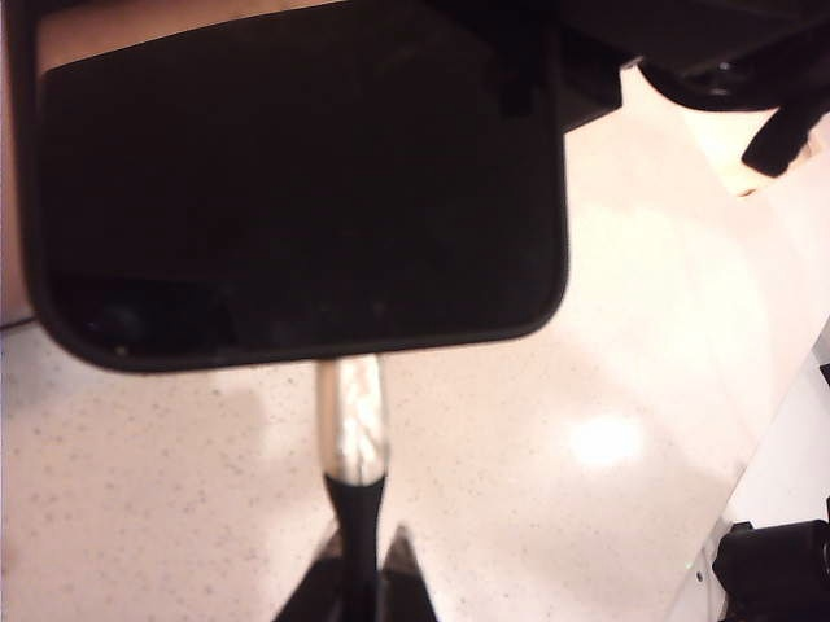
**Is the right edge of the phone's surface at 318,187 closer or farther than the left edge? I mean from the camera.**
farther

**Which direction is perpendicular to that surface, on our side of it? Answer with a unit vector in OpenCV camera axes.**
[0.36, -0.07, -0.93]

